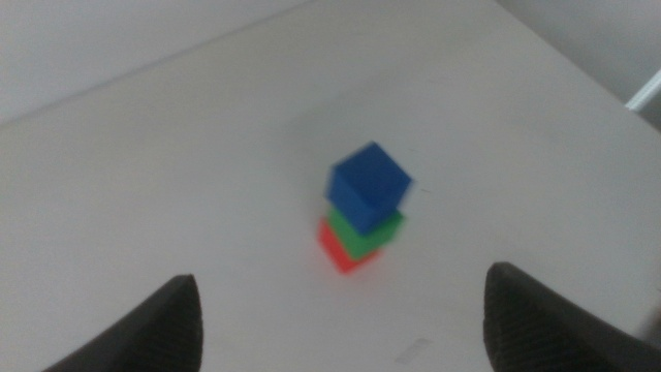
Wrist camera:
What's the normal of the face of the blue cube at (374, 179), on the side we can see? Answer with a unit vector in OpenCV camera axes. (0.06, -0.47, -0.88)
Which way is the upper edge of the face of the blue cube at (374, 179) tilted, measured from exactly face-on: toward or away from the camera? Away from the camera.
